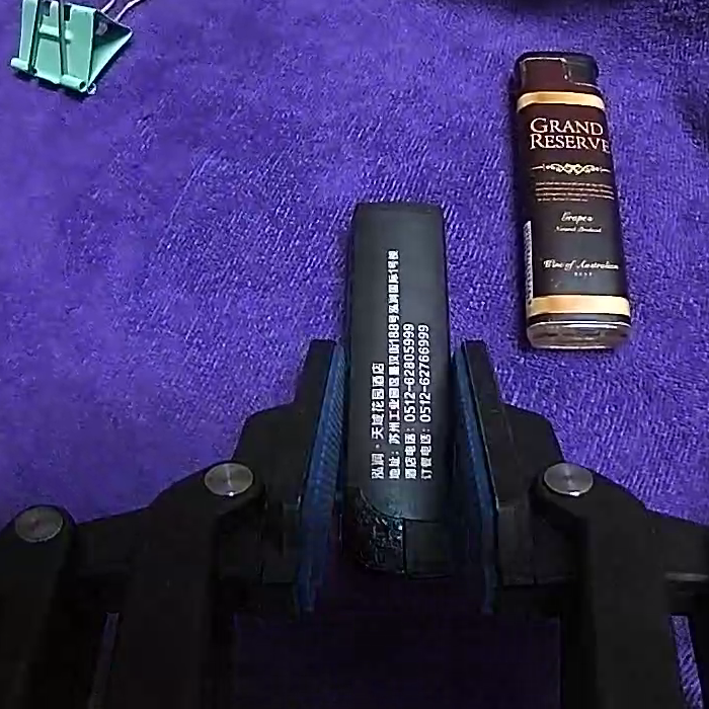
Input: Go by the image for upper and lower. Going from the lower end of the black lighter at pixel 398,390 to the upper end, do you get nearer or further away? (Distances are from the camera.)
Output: Further away.
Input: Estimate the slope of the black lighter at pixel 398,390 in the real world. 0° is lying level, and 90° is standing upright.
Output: 1°.
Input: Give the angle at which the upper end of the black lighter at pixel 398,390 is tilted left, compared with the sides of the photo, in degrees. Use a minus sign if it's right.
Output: 0
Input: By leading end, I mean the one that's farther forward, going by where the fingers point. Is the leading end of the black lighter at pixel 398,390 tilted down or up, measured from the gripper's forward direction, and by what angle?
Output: 44° up.
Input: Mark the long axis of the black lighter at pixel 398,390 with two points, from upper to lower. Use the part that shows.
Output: 397,202 and 399,576
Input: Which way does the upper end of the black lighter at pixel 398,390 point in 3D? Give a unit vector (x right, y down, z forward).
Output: [0.02, -0.95, 0.30]
